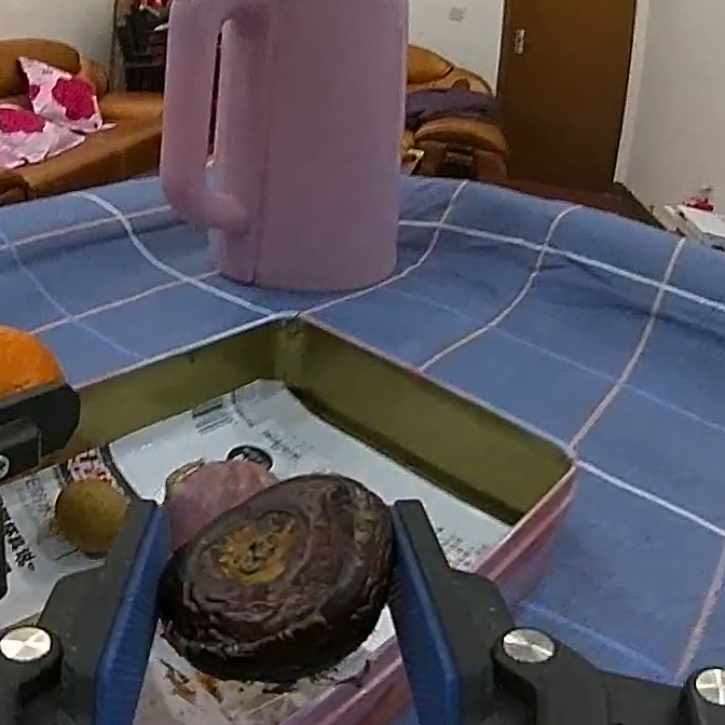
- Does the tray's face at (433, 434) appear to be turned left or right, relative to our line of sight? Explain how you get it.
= Normal (right, down, forward): x=-0.68, y=0.35, z=-0.64
Result: Left.
